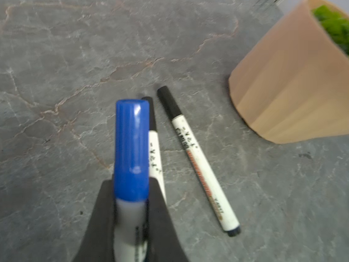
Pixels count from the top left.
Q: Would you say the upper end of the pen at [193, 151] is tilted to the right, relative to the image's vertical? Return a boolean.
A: False
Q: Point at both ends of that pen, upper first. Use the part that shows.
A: [161, 87] and [236, 235]
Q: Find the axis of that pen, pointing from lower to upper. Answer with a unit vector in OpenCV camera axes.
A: x=-0.45, y=-0.89, z=0.10
